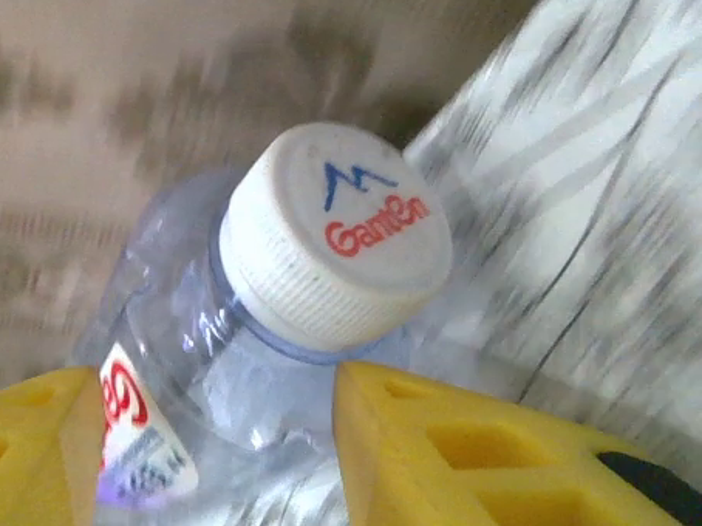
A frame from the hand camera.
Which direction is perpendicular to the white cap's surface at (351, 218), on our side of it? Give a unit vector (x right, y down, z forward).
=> (0.45, -0.41, -0.79)
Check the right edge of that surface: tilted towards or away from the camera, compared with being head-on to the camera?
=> Away from the camera
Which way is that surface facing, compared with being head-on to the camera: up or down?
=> Up
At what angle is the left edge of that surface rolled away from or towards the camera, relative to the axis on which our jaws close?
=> Towards the camera by 16°
